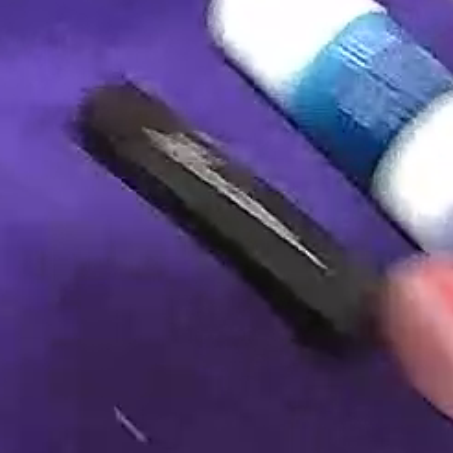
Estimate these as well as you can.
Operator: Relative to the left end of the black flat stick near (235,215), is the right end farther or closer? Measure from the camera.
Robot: closer
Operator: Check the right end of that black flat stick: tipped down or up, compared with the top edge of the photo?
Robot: down
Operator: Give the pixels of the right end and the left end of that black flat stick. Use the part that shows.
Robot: (377,339) and (86,97)
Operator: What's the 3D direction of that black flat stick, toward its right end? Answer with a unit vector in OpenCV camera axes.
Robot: x=0.74, y=0.60, z=-0.28
